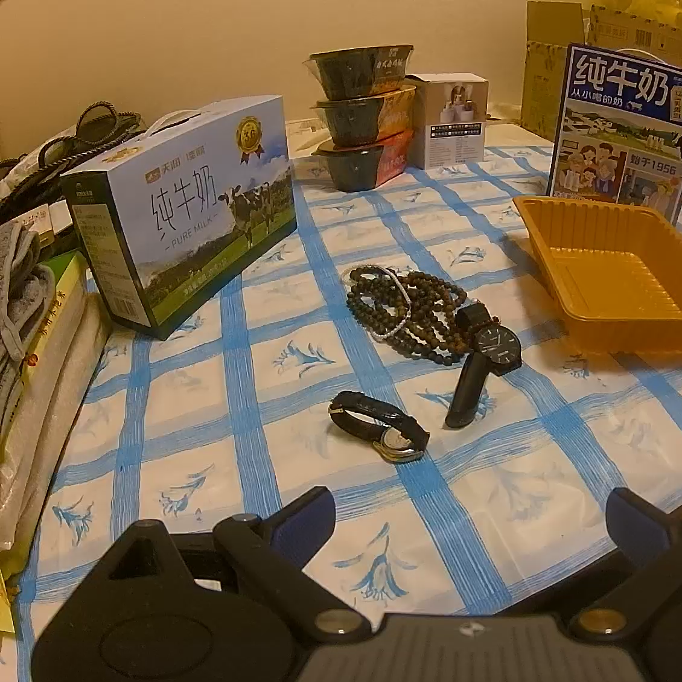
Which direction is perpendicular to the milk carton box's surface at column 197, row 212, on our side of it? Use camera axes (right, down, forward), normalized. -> [0.85, 0.22, -0.47]
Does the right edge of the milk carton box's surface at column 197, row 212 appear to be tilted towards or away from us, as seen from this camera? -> Away
